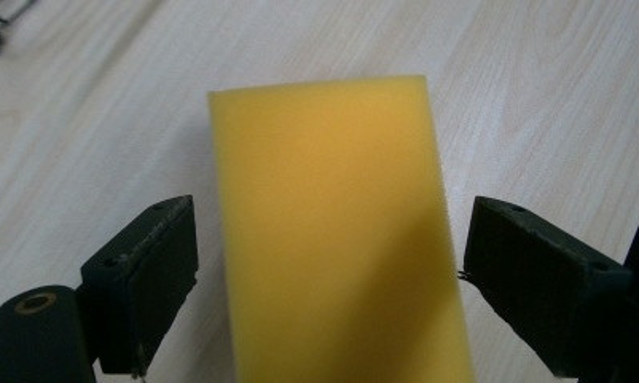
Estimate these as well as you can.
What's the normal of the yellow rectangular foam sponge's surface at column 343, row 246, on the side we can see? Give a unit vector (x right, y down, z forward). [0.14, -0.13, -0.98]
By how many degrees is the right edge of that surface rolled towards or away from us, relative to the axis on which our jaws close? 5 degrees away from us
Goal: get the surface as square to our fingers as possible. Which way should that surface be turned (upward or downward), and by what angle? Turn it 26 degrees downward
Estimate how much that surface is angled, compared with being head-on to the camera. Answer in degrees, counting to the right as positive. 12
